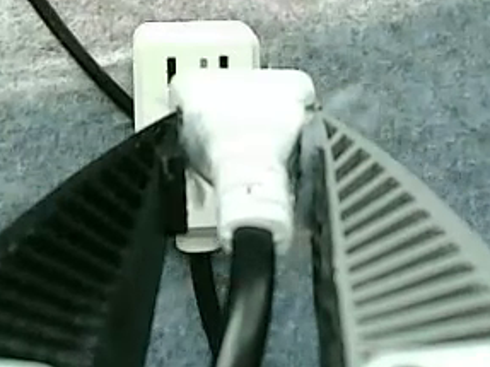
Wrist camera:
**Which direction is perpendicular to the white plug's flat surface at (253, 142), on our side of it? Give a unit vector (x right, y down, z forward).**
[-0.01, -0.64, -0.77]

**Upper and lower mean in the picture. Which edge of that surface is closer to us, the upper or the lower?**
The lower edge.

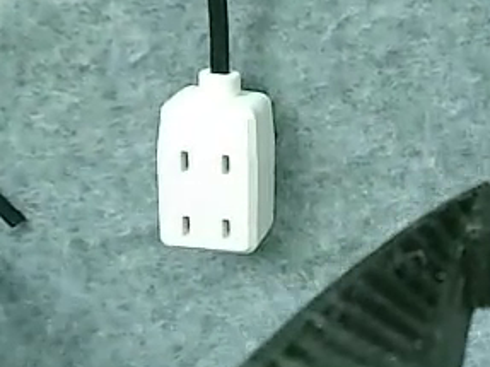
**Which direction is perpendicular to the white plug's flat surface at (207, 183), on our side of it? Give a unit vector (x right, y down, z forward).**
[-0.34, 0.39, -0.85]

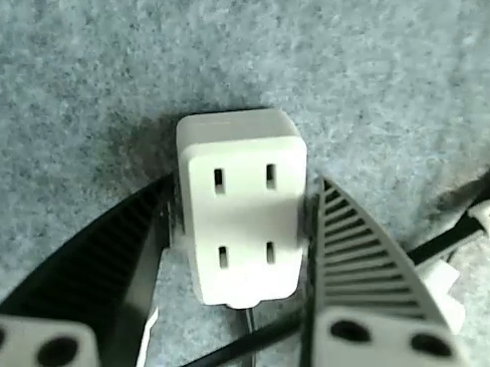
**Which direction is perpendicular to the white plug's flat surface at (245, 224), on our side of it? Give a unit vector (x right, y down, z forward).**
[0.12, 0.50, -0.86]

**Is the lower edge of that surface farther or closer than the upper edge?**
Farther.

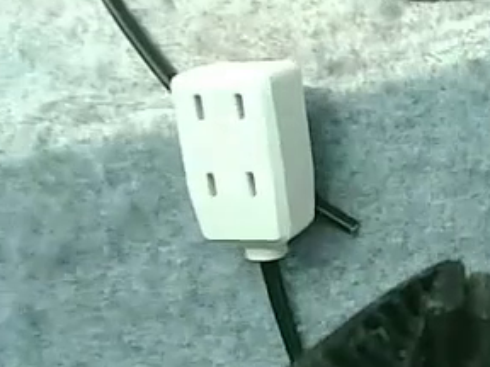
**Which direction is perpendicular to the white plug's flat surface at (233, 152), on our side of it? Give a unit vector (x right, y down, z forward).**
[-0.46, 0.23, -0.86]

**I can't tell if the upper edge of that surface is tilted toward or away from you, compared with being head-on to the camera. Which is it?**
Toward me.

